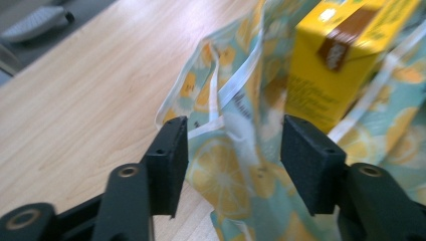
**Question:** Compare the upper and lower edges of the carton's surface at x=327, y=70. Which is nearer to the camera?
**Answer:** the upper edge

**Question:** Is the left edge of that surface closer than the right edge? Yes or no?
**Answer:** no

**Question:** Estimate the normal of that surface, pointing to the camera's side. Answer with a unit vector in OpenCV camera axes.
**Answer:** (-0.64, 0.71, -0.30)

